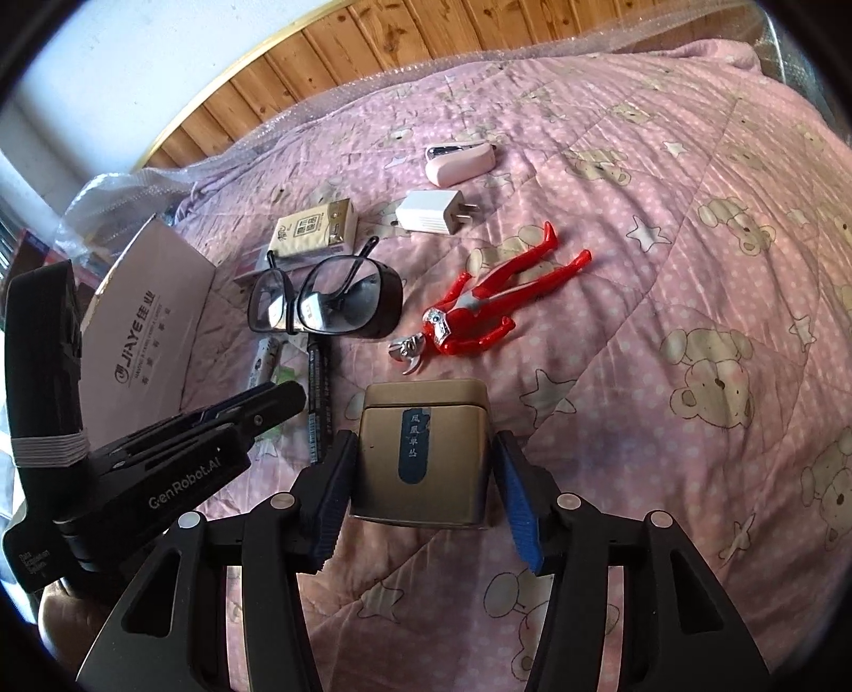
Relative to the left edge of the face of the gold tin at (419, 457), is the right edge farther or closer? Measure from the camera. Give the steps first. Normal (right, down, forward): [-0.23, -0.50, -0.84]
Result: closer
